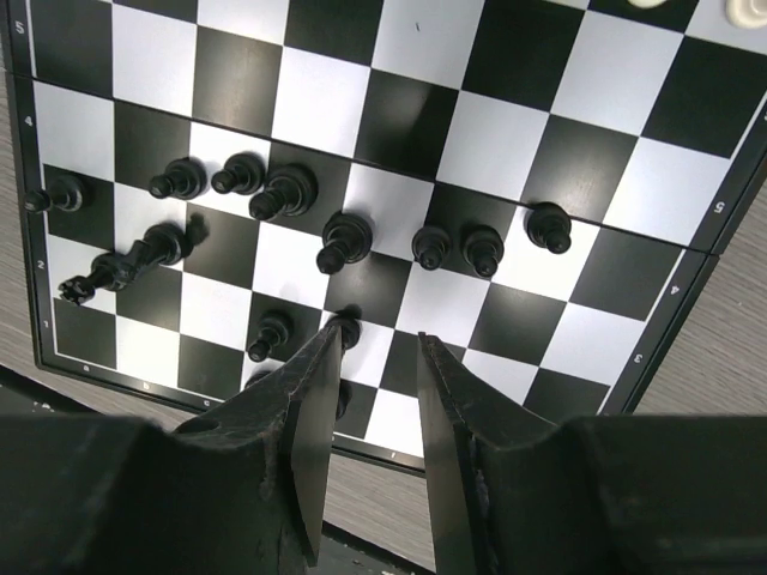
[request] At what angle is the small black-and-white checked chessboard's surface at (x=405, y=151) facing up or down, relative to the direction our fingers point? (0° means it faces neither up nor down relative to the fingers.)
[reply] 27 deg up
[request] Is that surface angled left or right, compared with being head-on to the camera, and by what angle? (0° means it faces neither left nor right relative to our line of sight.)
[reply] 5 deg left
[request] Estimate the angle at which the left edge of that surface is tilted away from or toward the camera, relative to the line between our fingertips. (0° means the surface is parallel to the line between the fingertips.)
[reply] 7 deg away
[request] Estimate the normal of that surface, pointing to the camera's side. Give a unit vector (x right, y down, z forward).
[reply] (-0.13, 0.39, -0.91)
